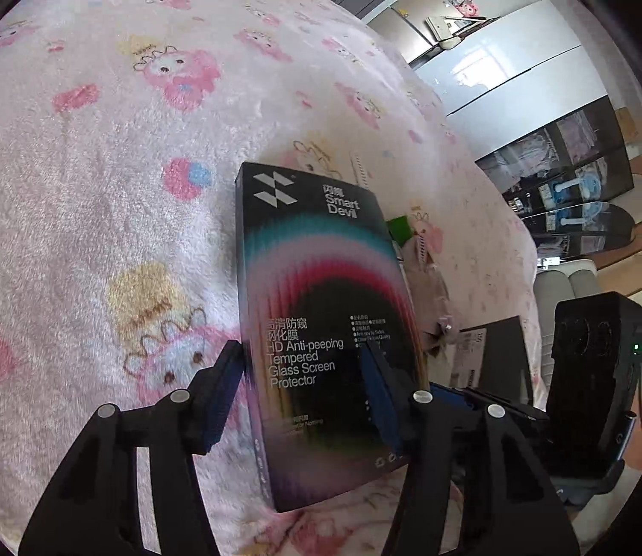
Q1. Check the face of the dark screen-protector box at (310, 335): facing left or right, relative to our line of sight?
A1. right

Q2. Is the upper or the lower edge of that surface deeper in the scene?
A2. the upper edge

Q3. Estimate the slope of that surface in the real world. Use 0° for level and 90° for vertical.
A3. 18°

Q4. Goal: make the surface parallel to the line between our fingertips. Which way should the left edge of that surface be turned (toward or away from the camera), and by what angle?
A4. turn it 21° away from the camera

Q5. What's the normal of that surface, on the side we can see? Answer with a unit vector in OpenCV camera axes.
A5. [0.45, -0.34, -0.83]

